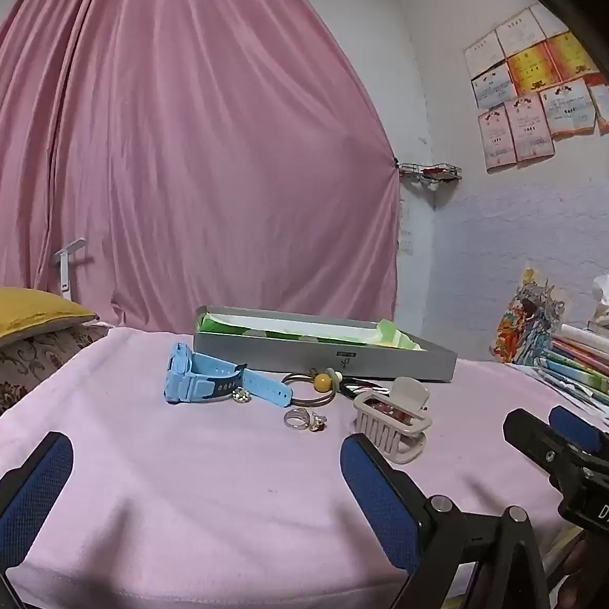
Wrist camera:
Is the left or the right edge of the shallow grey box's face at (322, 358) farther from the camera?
Right
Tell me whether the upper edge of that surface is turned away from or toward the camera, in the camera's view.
Toward
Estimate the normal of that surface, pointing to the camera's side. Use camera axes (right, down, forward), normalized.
[0.25, 0.23, -0.94]
